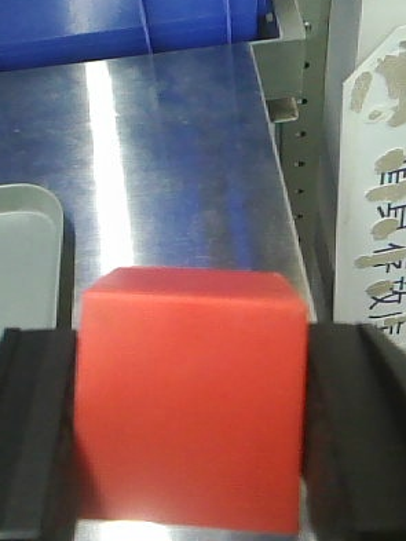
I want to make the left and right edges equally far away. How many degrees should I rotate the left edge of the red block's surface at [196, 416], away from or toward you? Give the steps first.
Normal (right, down, forward): [0.03, 0.16, -0.99]
Result: turn it 1° away from me
